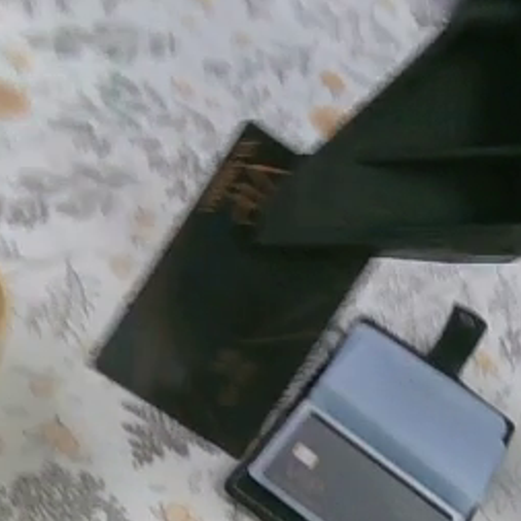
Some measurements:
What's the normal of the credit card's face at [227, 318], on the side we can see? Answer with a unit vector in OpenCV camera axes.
x=-0.02, y=-0.14, z=-0.99
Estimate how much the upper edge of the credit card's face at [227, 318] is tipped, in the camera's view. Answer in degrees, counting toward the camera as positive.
-4
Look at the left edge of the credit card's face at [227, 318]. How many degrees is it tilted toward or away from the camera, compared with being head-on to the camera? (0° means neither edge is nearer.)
3 degrees away from the camera
